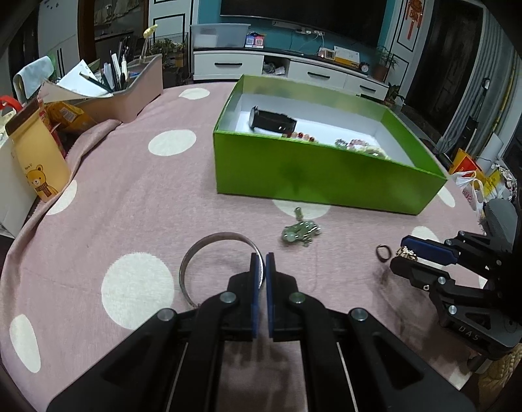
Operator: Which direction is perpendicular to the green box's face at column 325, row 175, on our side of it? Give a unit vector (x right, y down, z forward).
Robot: (-0.03, 0.78, -0.63)
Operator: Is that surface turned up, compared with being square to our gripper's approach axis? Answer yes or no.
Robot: no
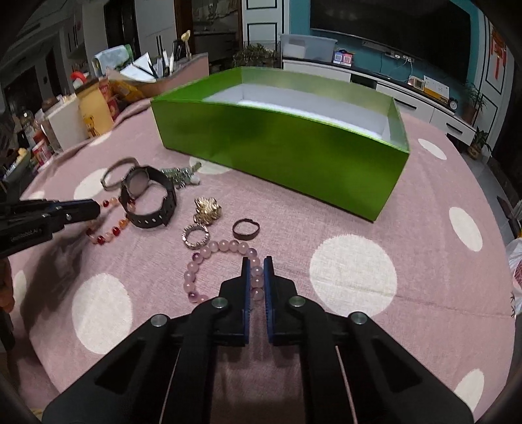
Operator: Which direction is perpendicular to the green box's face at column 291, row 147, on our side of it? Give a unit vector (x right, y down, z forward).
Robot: (-0.50, 0.67, -0.55)
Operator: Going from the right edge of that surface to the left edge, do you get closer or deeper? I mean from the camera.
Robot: deeper
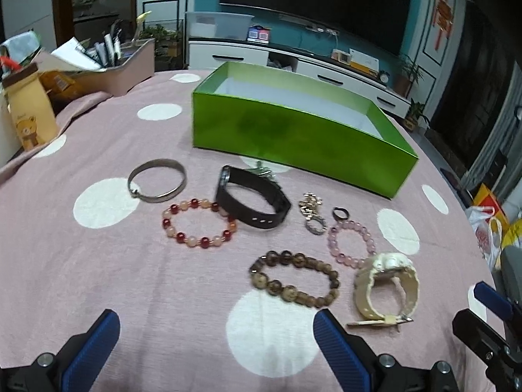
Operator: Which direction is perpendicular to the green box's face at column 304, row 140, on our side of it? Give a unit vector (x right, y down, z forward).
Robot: (-0.11, 0.67, -0.73)
